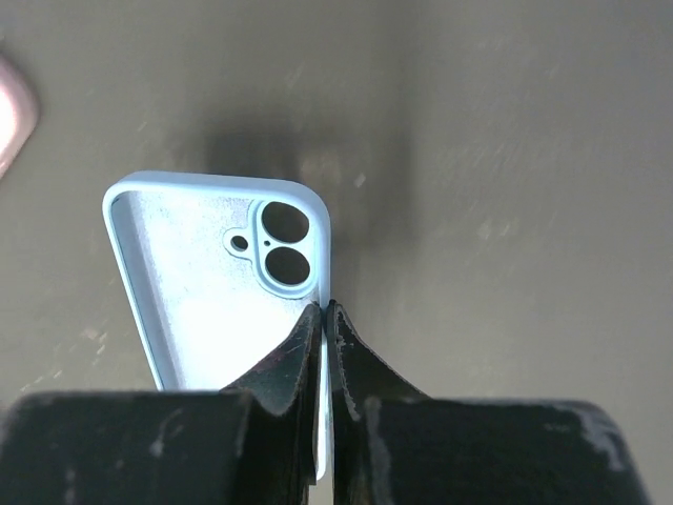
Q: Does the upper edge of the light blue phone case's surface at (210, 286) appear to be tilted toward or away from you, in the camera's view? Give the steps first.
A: Normal (right, down, forward): (-0.15, 0.53, -0.84)
Result: toward me
